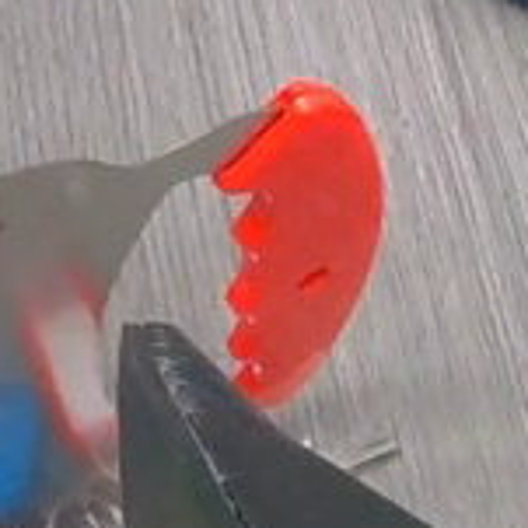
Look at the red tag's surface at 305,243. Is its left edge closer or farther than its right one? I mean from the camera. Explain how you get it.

Normal (right, down, forward): x=0.47, y=0.74, z=-0.48
Result: Closer.

